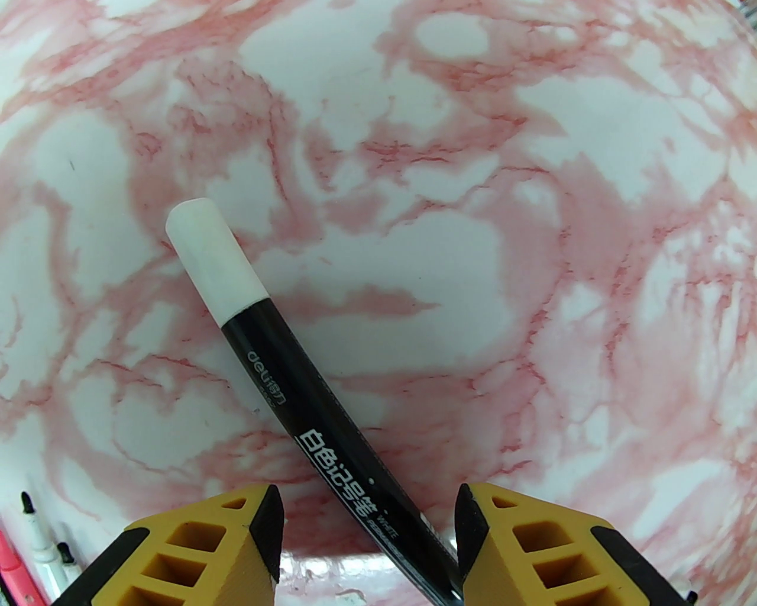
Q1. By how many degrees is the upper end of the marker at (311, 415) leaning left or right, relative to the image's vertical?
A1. 36 degrees left.

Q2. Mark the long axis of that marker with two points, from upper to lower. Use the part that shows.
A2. (180, 203) and (465, 602)

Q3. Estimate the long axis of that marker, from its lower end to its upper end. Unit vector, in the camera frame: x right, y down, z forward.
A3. [-0.56, -0.83, 0.03]

